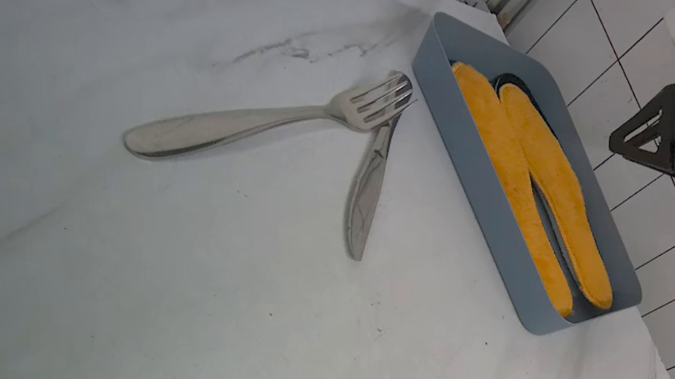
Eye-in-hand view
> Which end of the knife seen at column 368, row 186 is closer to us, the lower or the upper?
lower
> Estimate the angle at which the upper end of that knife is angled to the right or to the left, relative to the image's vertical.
16 degrees right
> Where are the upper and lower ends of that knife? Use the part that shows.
column 389, row 110 and column 348, row 257
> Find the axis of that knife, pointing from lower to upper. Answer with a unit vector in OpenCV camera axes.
x=0.27, y=-0.67, z=0.69
